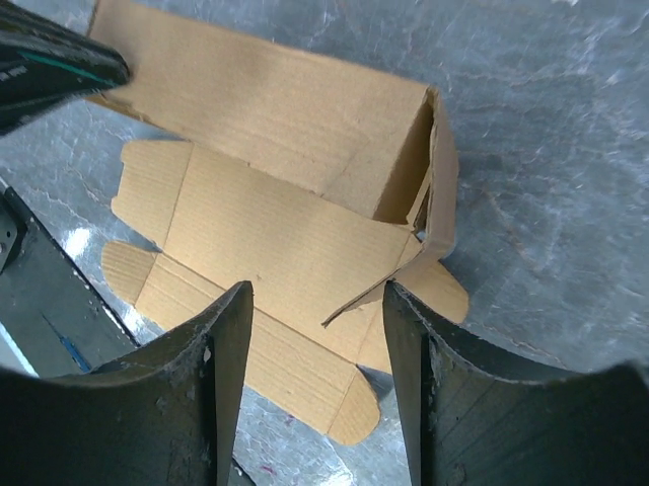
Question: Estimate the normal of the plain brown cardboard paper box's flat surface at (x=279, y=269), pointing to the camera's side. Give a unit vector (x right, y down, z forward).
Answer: [-0.40, 0.05, -0.92]

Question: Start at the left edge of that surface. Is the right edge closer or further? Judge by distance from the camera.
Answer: closer

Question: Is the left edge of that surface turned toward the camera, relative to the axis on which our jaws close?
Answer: nope

